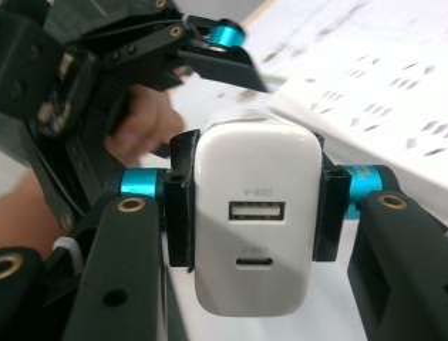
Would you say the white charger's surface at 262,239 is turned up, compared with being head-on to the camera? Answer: No.
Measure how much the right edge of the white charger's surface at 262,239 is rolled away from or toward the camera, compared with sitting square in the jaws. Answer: Toward the camera by 2°.
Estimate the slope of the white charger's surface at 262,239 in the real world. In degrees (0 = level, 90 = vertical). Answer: 63°.
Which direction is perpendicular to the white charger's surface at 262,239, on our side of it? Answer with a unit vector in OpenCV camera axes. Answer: [-0.01, 0.23, -0.97]
